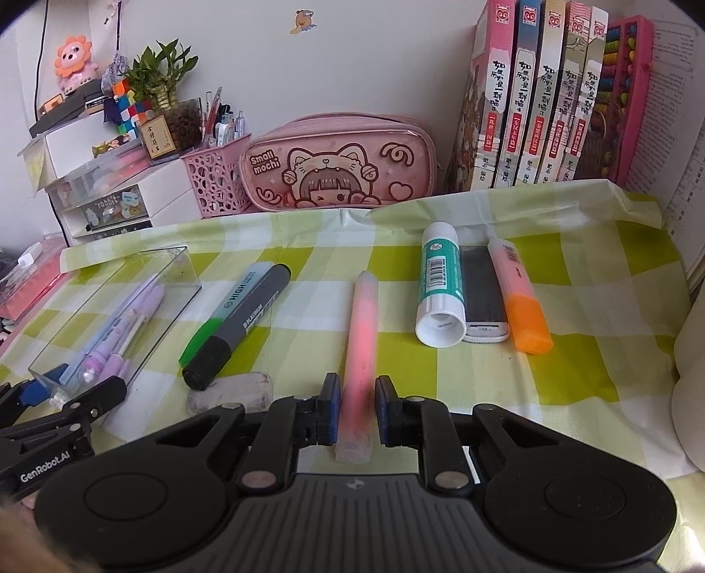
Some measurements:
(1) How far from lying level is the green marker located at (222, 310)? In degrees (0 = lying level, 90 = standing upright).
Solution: 1°
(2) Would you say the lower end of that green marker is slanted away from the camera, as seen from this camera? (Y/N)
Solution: N
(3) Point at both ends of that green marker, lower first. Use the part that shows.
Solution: (179, 364) and (268, 258)
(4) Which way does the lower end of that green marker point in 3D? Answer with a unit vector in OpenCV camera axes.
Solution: (-0.30, 0.58, -0.76)
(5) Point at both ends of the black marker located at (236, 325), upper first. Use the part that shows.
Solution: (285, 265) and (190, 387)
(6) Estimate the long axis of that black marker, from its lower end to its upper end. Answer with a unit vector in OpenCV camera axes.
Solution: (0.27, -0.55, 0.79)
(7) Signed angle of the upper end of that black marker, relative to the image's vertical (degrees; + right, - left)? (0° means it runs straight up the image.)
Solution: 38
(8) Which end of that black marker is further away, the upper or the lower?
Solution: upper
